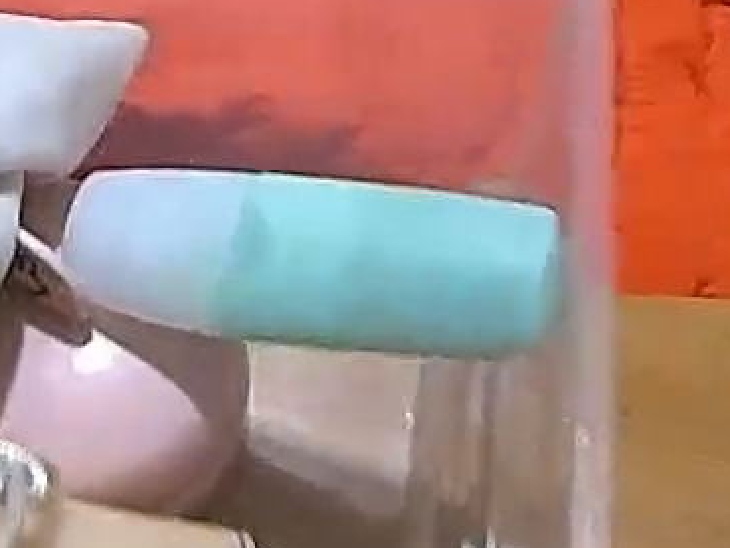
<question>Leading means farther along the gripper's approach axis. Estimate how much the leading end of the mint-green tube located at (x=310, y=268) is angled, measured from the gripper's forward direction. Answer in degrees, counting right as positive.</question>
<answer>-75</answer>
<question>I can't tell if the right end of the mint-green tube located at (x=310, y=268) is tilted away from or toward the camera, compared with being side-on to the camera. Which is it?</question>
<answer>toward the camera</answer>
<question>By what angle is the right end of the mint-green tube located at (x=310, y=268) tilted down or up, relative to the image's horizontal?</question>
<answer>down by 9°</answer>
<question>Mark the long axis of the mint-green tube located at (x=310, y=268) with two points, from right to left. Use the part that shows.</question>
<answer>(x=560, y=299) and (x=63, y=224)</answer>
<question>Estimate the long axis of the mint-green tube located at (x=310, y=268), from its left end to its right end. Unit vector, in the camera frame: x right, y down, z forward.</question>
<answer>x=0.97, y=0.14, z=-0.21</answer>
